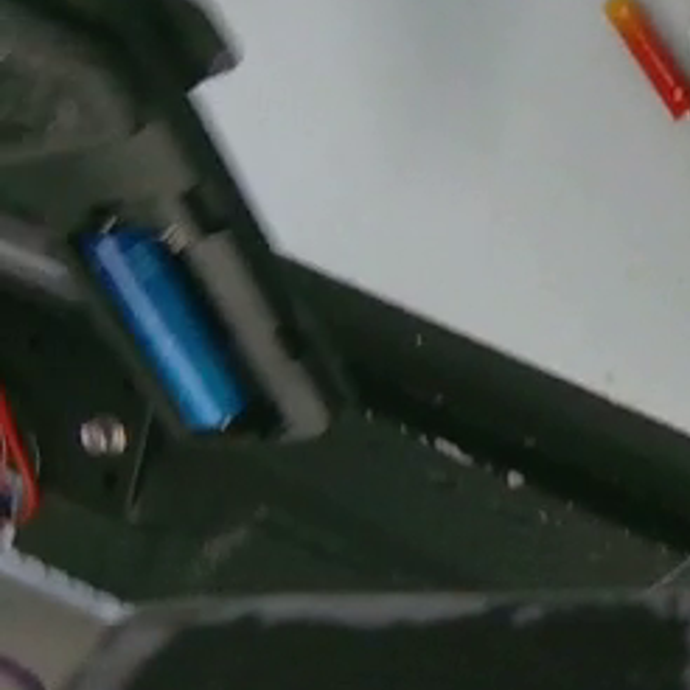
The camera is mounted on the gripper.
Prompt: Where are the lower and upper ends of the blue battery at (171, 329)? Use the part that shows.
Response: (227, 427) and (113, 228)

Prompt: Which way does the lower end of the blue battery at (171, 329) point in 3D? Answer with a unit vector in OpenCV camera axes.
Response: [0.37, 0.83, 0.41]

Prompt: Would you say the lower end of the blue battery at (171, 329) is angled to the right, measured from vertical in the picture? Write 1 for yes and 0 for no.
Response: 1

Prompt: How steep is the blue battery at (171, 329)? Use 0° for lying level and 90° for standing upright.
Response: 19°.

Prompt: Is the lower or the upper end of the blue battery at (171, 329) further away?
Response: Lower.

